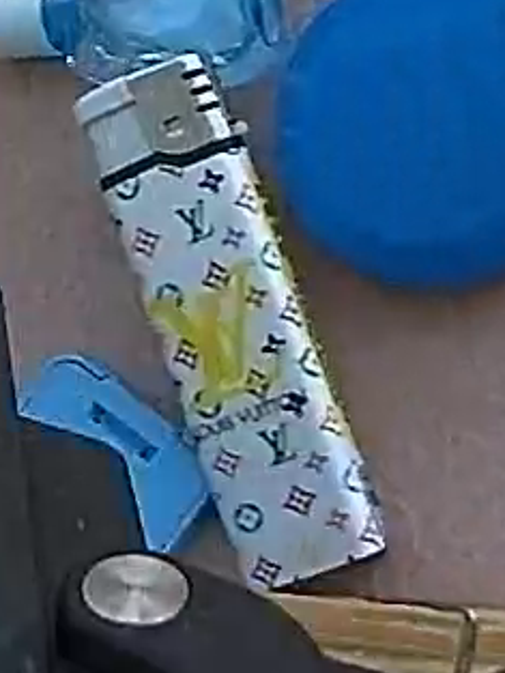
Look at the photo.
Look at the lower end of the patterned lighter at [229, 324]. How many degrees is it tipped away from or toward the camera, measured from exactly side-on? 2° toward
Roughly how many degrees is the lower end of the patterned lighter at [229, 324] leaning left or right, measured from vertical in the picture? 21° right
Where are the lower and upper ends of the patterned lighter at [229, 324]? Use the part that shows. [322, 576] and [130, 73]
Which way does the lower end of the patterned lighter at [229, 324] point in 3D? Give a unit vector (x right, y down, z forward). x=0.37, y=0.93, z=-0.02
